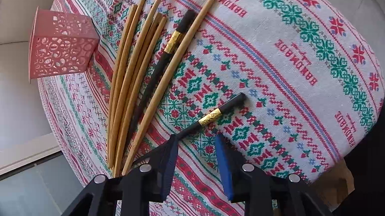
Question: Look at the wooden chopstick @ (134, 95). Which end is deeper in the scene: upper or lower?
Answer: the lower end

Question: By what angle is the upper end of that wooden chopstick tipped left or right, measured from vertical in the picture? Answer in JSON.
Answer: {"direction": "right", "degrees": 18}

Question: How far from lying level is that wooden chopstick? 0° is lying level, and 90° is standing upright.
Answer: 4 degrees

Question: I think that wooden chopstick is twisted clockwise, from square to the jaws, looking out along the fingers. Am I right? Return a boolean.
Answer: true

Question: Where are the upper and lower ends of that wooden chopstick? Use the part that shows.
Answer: (165, 17) and (115, 176)

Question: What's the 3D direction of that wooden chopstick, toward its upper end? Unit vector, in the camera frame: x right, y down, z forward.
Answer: [0.41, -0.85, -0.33]

